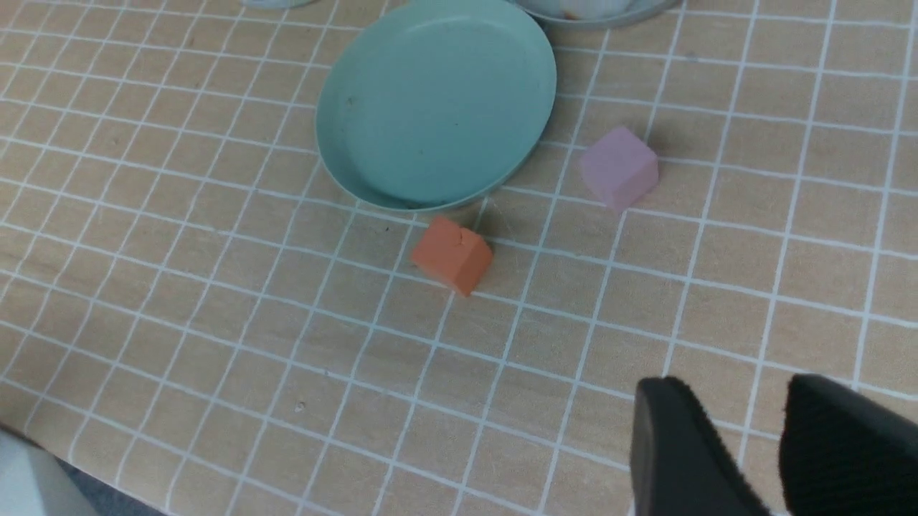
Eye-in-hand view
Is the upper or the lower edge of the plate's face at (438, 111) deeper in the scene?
The upper edge.
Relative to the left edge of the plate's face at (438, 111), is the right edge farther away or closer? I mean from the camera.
Closer.
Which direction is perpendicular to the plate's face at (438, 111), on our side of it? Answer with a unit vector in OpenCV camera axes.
(-0.30, -0.36, -0.88)
